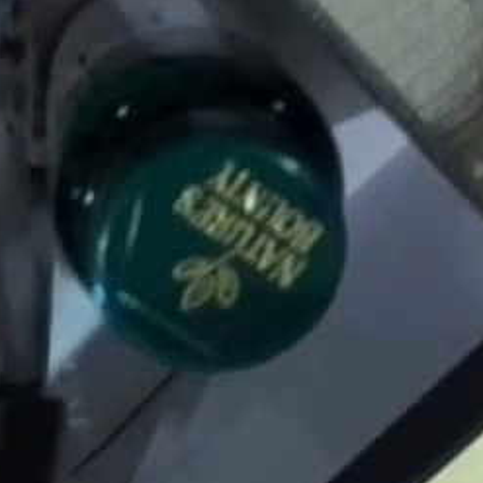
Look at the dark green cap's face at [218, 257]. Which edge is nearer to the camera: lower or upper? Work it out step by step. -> Normal (right, down, forward): [0.11, 0.38, -0.92]
Result: Upper.
